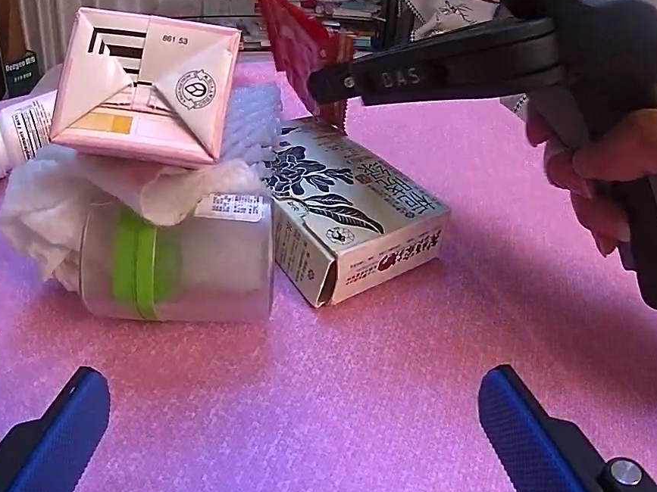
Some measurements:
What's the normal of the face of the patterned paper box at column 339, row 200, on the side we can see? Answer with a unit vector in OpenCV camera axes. (0.10, -0.75, -0.65)
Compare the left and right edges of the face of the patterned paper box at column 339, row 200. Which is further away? right
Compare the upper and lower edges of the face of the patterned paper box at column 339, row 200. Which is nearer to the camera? lower
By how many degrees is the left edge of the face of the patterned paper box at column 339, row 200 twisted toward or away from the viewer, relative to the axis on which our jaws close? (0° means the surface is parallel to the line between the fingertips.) 2 degrees toward
